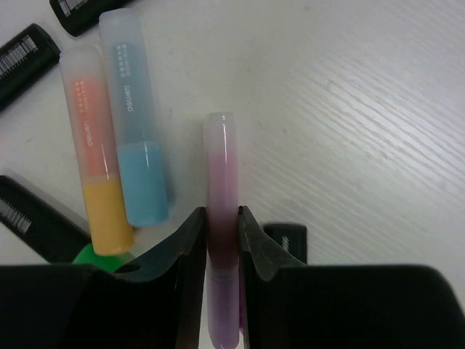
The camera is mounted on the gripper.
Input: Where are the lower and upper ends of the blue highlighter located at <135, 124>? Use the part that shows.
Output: <150, 225> and <119, 8>
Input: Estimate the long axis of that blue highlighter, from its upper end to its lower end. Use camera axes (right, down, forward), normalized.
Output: [0.15, 0.99, -0.02]
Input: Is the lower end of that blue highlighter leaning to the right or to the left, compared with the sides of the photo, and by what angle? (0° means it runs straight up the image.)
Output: right by 8 degrees
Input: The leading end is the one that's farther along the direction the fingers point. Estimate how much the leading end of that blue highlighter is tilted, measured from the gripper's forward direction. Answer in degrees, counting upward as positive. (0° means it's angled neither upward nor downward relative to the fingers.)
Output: 39
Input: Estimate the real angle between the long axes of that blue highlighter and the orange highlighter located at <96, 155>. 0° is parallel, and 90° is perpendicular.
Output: 3 degrees
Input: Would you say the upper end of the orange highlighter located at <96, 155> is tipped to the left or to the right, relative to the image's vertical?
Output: left
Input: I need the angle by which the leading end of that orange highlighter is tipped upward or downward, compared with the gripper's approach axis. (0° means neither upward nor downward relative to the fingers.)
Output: up by 42 degrees
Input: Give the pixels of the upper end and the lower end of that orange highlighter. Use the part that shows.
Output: <79, 45> and <112, 255>
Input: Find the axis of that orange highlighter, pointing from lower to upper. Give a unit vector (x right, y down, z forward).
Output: [-0.14, -0.99, -0.03]
